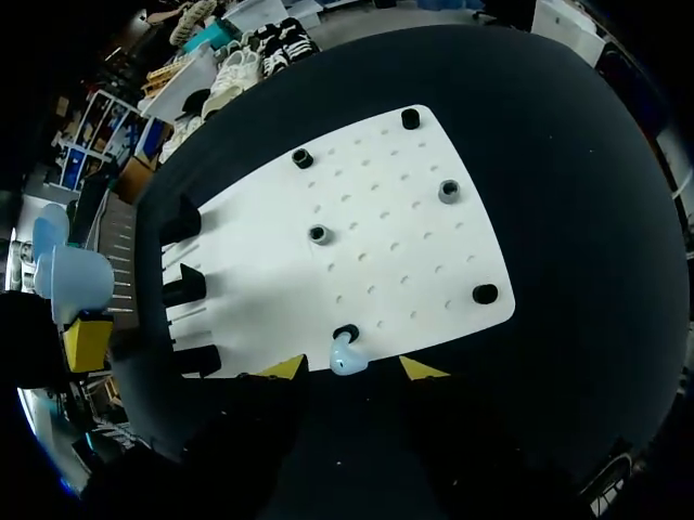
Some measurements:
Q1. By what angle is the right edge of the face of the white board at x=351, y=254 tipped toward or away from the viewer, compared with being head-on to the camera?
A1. 16 degrees toward

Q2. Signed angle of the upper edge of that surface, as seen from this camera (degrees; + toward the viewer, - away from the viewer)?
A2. -10

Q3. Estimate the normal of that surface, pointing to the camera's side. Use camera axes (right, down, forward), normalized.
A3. [-0.29, -0.14, -0.95]

